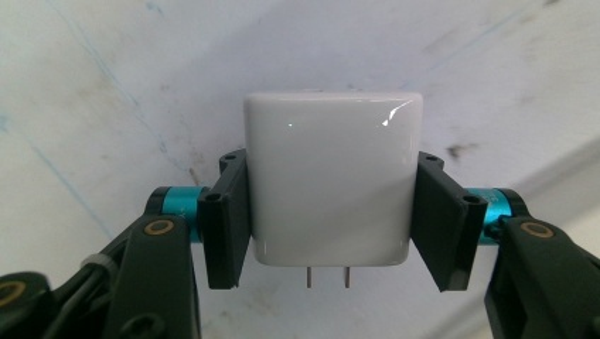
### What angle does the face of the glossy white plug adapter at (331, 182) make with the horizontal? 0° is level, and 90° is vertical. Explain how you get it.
Normal (right, down, forward): (-0.02, 0.25, -0.97)
Up: (-0.02, 0.19, -0.98)
Result: 4 degrees

